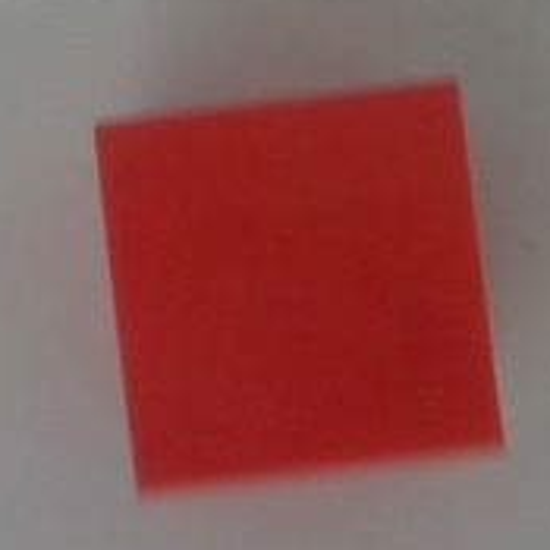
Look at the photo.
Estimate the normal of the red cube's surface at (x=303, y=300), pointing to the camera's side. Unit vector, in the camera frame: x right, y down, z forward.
x=0.02, y=-0.01, z=-1.00
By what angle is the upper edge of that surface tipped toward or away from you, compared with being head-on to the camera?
1 degree toward
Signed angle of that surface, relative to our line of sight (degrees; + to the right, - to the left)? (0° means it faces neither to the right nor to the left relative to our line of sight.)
3
